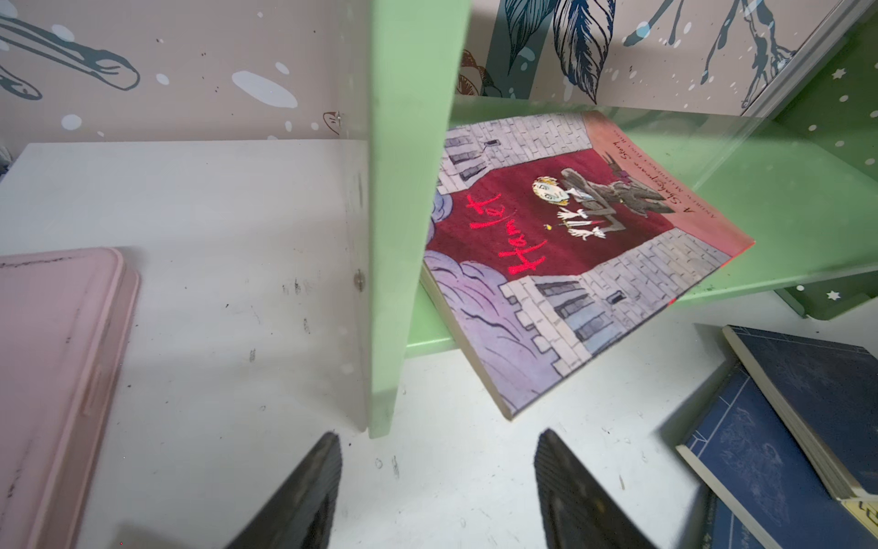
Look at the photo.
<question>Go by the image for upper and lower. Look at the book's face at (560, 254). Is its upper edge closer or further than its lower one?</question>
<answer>Further.</answer>
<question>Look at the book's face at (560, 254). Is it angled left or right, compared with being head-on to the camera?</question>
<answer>Right.</answer>
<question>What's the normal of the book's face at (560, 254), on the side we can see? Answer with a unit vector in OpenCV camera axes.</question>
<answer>[0.22, -0.56, -0.80]</answer>
